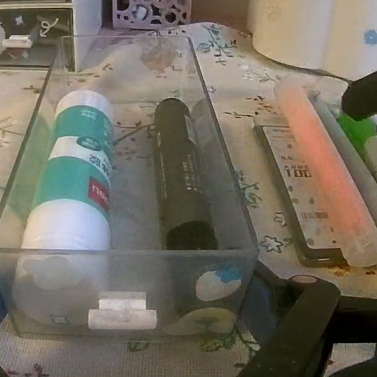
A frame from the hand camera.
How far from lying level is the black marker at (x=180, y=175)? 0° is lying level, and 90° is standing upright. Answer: 3°
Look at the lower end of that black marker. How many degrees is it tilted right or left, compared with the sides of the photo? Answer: 7° right
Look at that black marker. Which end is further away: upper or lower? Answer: upper
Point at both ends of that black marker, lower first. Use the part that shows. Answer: (x=189, y=253) and (x=170, y=98)
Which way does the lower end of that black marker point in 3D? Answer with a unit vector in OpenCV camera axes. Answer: x=0.08, y=0.59, z=-0.80
